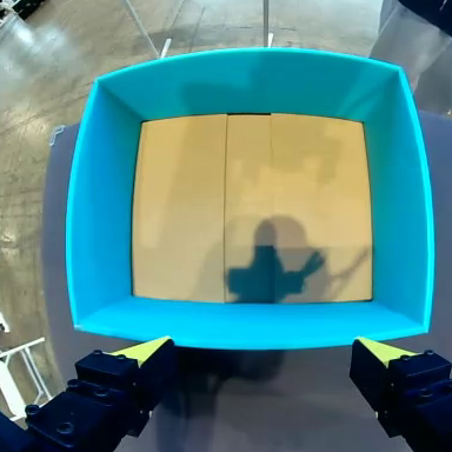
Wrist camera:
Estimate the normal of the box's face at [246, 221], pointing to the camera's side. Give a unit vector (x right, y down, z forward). (-0.14, -0.08, -0.99)
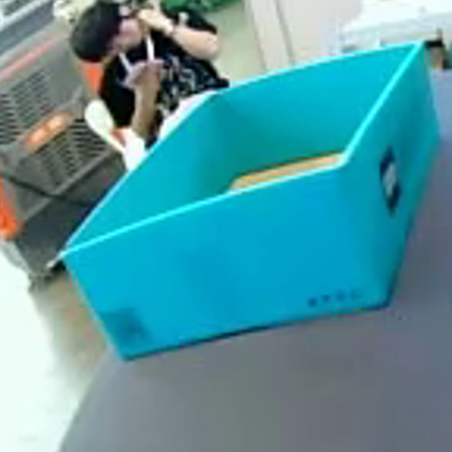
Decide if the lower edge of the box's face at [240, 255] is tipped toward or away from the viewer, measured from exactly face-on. Away.
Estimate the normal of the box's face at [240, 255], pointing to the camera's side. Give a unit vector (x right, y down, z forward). (-0.33, 0.55, -0.77)
